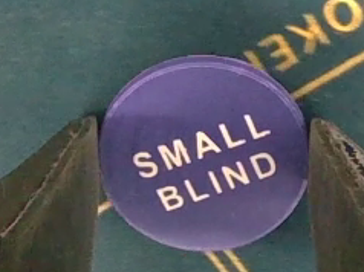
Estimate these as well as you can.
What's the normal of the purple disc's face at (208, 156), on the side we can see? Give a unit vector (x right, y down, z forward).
(-0.03, 0.39, -0.92)

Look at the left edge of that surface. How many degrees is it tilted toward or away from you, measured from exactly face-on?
0 degrees

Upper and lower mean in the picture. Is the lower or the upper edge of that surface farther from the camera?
the lower edge

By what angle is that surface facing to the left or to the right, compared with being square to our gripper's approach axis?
0 degrees

